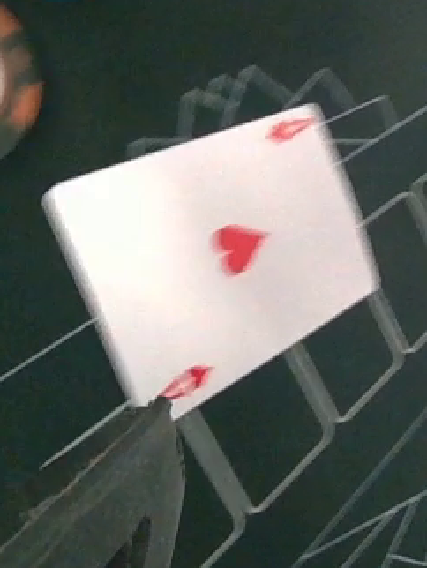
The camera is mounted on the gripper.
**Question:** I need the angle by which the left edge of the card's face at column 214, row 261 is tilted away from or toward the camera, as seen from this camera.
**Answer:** toward by 31°

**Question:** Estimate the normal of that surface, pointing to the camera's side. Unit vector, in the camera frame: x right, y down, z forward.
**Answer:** (0.51, -0.06, -0.86)

